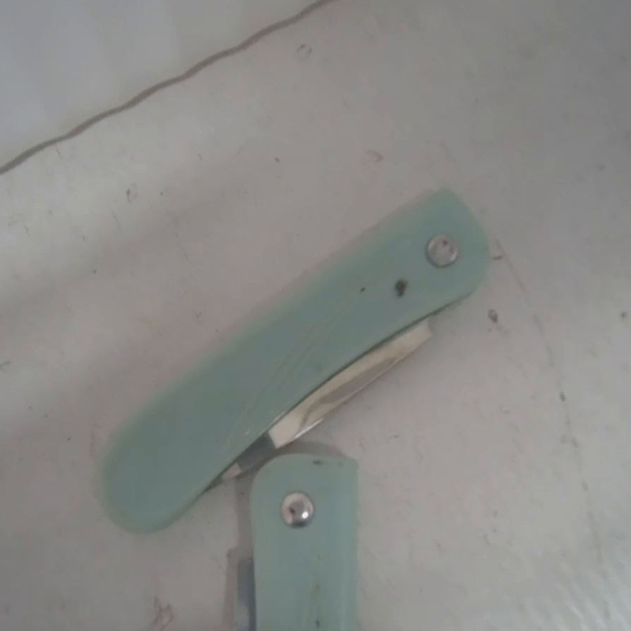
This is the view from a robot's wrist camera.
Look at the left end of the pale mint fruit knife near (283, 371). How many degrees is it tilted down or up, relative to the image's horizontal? Down by 38°
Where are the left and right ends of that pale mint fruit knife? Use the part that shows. (106, 510) and (477, 221)
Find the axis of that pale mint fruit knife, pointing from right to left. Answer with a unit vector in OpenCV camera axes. x=-0.79, y=0.57, z=-0.22
